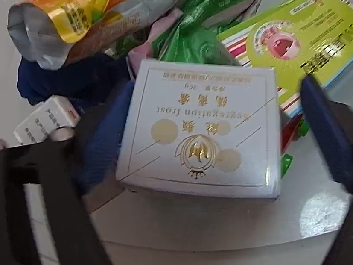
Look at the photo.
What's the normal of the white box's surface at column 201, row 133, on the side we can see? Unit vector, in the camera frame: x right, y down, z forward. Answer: (-0.12, -0.23, -0.97)
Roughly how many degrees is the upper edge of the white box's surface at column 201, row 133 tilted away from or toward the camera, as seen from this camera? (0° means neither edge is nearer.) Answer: Away by 13°
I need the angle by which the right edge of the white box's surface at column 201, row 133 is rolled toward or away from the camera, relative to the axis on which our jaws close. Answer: Away by 1°
